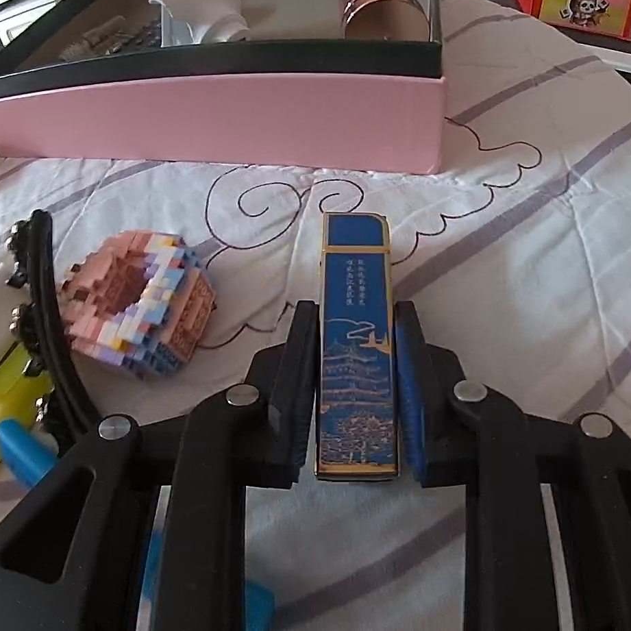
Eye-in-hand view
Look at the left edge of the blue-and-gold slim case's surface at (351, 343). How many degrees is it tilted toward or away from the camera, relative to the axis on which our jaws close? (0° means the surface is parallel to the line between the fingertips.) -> Away from the camera by 1 deg
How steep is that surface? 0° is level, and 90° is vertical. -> 4 deg
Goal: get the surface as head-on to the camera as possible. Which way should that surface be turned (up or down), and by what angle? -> Turn it down by 26 deg
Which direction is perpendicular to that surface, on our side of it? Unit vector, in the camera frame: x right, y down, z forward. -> x=-0.07, y=-0.49, z=-0.87
